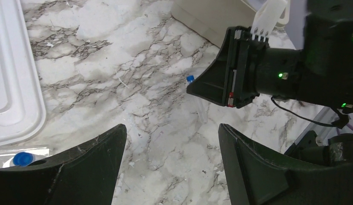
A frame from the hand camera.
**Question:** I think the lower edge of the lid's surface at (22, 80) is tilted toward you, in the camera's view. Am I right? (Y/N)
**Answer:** Y

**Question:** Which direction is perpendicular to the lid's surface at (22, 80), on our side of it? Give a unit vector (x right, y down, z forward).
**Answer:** (0.35, -0.28, -0.89)

